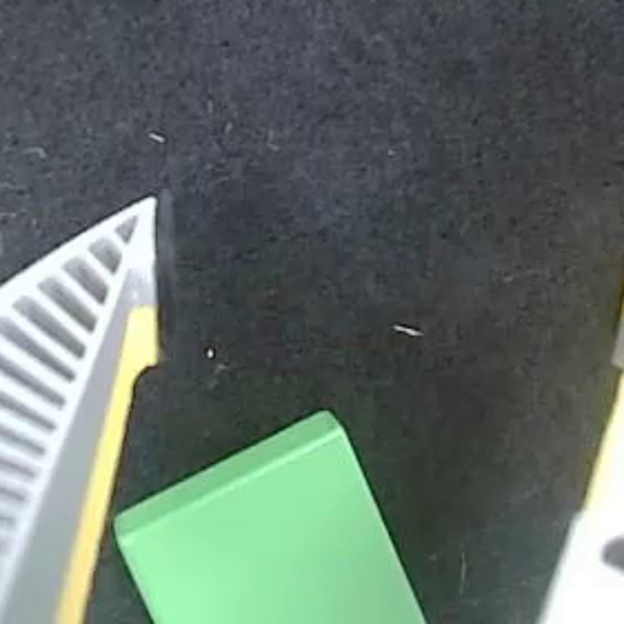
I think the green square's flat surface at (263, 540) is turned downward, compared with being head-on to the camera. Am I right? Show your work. Normal (right, down, forward): (0.32, 0.18, -0.93)
Result: Yes
